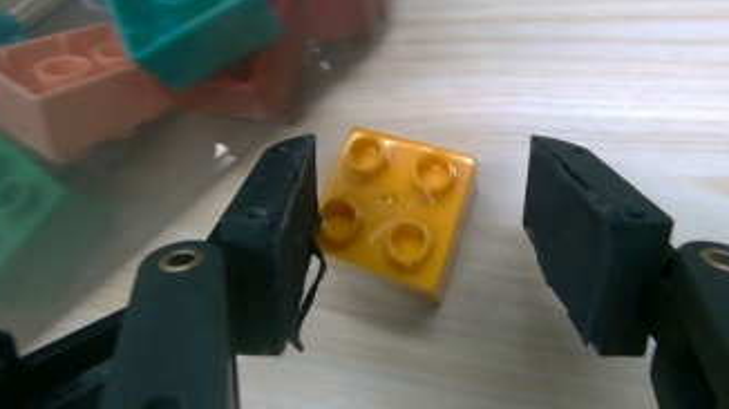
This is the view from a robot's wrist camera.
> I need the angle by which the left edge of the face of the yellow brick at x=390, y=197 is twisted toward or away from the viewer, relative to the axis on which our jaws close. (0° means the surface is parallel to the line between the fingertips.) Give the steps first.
Normal (right, down, forward): x=-0.24, y=-0.33, z=-0.91
Line between the fingertips: x=1.00, y=0.01, z=-0.03
Result: Away by 12 deg.
